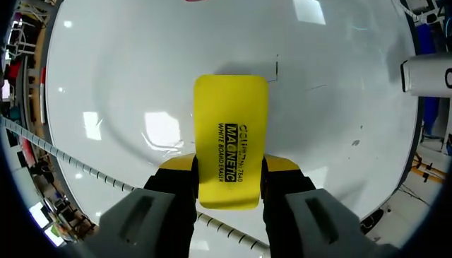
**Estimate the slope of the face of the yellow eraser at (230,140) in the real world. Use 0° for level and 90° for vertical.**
4°.

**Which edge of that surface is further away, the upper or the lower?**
Lower.

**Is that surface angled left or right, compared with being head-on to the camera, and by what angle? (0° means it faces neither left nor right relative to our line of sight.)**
0°.

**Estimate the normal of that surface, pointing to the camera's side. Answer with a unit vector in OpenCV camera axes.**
[-0.03, 0.21, -0.98]

